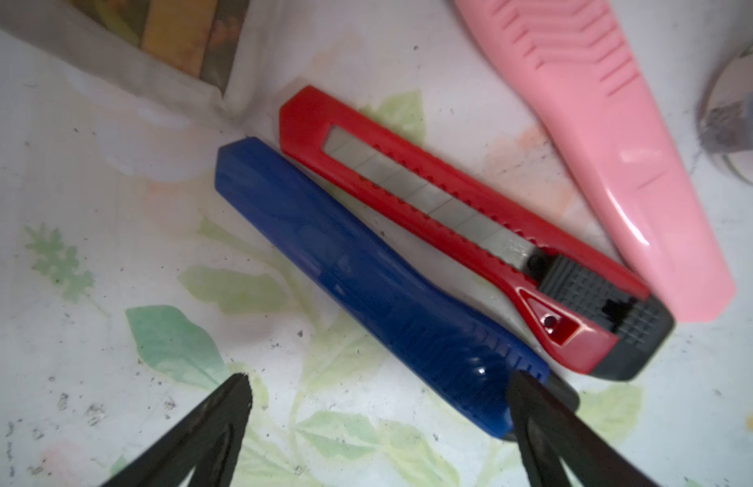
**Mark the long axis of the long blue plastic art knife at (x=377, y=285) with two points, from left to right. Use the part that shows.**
(x=220, y=149) and (x=556, y=441)

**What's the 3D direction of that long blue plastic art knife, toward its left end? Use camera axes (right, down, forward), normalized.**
(-0.78, -0.63, 0.00)

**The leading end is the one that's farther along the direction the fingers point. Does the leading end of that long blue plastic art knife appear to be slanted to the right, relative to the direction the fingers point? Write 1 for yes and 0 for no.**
0

